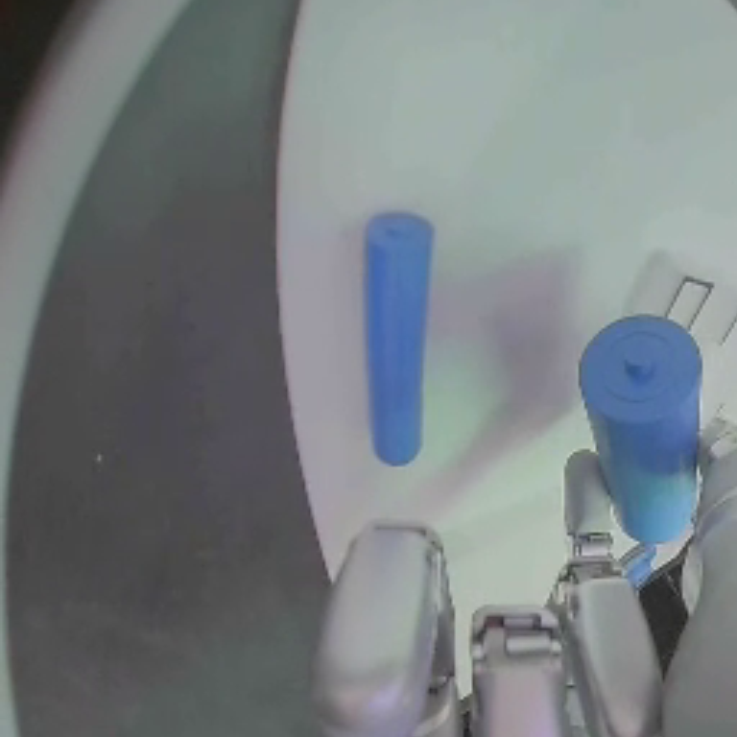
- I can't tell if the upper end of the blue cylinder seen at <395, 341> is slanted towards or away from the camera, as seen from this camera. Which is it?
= towards
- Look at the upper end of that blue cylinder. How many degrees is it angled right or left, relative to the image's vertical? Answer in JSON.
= {"direction": "none", "degrees": 0}
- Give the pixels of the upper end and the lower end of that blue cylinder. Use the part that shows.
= <400, 214> and <401, 465>
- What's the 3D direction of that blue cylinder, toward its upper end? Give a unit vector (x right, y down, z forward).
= [-0.09, -0.81, -0.58]
